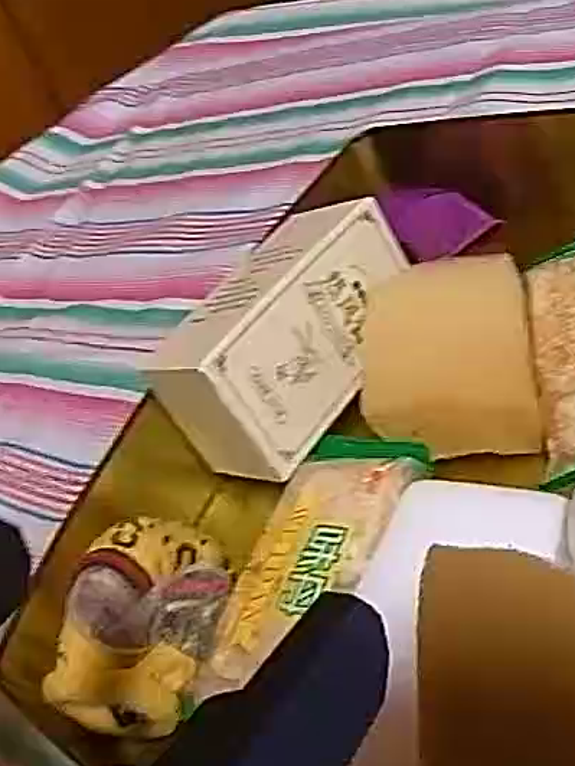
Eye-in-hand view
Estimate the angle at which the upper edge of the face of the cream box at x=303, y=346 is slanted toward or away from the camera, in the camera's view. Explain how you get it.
Normal (right, down, forward): [0.56, 0.00, -0.83]
Result: 2 degrees away
